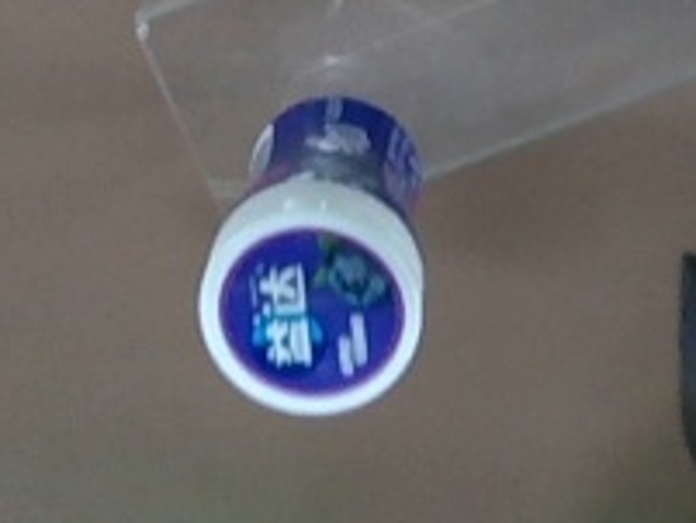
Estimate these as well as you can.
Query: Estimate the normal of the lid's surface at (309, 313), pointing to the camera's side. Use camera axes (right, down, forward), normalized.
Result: [-0.05, 0.43, -0.90]
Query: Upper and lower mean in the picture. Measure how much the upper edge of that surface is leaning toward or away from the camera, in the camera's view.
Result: 27 degrees toward the camera
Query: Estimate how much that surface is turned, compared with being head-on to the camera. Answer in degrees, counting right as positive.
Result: -5
